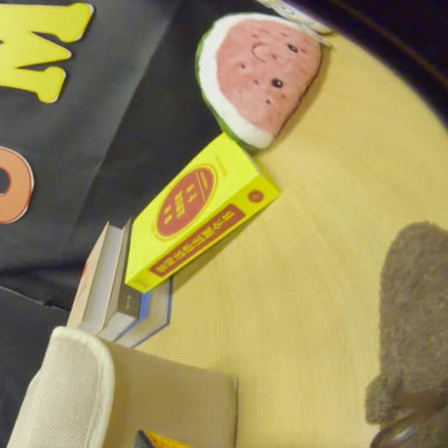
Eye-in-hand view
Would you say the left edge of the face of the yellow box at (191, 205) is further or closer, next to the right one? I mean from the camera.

further

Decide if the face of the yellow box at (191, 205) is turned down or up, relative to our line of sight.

up

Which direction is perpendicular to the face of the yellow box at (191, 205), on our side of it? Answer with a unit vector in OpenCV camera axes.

[-0.67, -0.52, -0.53]

